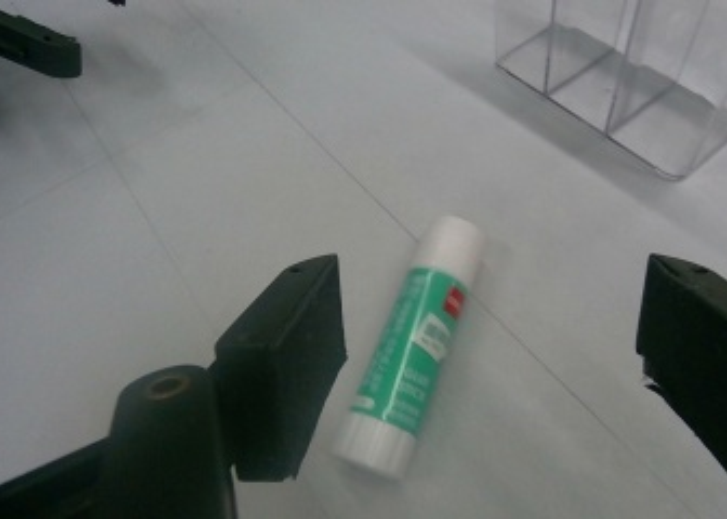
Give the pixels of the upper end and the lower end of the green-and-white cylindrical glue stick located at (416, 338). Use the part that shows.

(463, 219) and (365, 467)

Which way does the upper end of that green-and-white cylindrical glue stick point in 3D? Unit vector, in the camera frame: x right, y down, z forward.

[0.40, -0.83, 0.39]

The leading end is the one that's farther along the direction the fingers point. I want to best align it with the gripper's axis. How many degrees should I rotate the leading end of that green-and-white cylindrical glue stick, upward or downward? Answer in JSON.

{"turn": "down", "degrees": 43}

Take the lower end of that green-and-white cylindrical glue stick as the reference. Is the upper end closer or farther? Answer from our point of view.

farther

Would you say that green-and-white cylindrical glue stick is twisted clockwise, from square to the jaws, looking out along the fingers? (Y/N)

Y

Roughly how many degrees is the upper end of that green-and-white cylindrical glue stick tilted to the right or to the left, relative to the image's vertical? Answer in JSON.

{"direction": "right", "degrees": 22}

